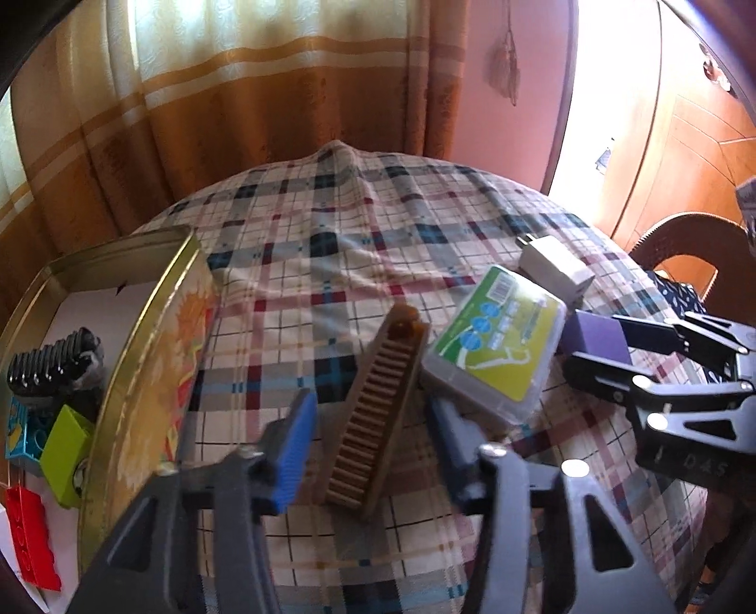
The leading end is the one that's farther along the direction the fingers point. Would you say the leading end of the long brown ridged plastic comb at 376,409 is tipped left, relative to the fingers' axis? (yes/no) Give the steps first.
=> Ends: upper 410,306; lower 340,511
Axis, lower to upper (right, down, forward): x=0.29, y=-0.72, z=0.63
Fingers: x=-0.04, y=-0.21, z=0.98
Result: no
